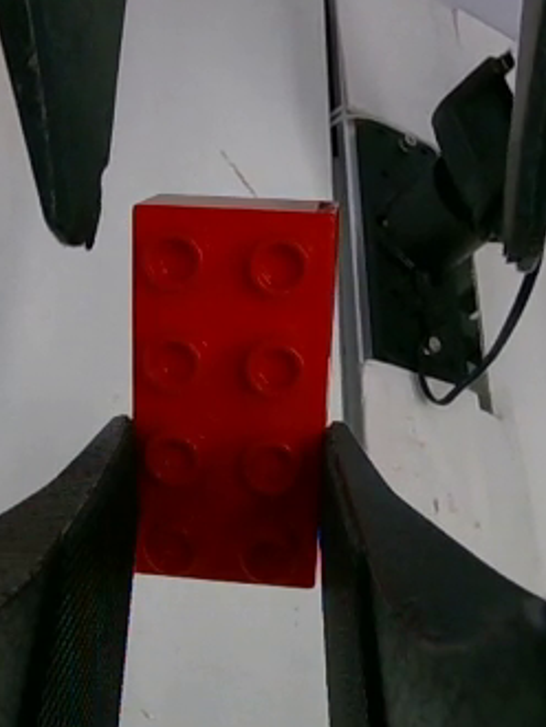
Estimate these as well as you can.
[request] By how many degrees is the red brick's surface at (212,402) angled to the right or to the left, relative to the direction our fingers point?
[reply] 4° to the left.
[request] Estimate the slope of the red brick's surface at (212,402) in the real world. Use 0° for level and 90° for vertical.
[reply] 53°.
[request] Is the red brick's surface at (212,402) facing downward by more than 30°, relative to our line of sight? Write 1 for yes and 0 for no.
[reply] 0
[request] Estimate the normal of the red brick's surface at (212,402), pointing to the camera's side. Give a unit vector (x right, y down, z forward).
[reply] x=-0.06, y=0.23, z=-0.97
